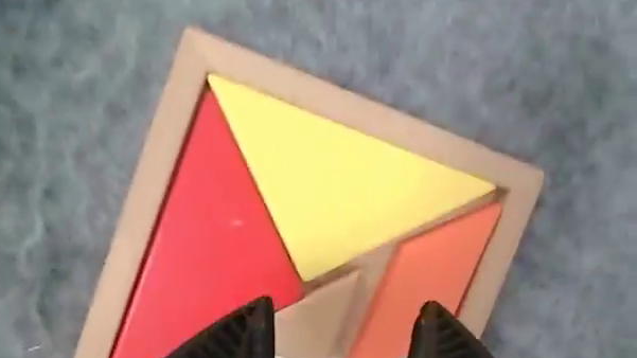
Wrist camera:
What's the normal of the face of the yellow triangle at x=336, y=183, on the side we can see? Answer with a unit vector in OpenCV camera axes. (0.15, -0.03, -0.99)
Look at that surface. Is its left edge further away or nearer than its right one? Nearer
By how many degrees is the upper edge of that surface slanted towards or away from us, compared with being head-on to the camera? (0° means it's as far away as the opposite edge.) 1 degree away from us
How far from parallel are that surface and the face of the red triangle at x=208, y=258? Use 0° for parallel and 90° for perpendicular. 1 degree
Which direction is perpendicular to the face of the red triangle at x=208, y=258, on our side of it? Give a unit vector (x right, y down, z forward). (0.16, -0.01, -0.99)
